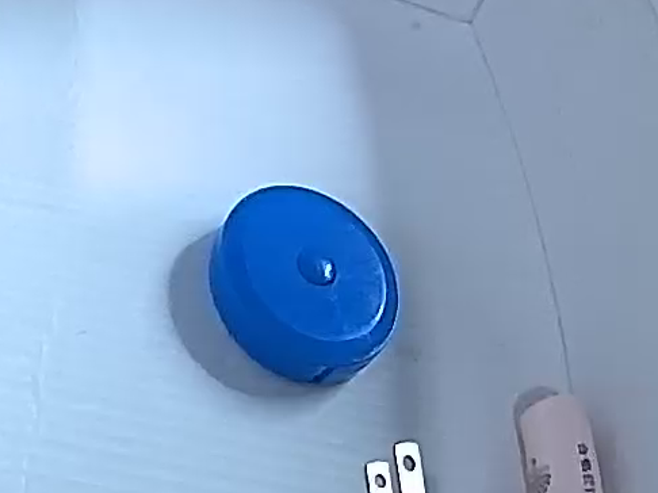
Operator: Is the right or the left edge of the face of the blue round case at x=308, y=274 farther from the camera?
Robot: the right edge
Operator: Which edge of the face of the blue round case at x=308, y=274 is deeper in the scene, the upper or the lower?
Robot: the upper edge
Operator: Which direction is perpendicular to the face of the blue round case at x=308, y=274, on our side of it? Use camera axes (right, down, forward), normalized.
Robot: x=0.44, y=-0.56, z=-0.70
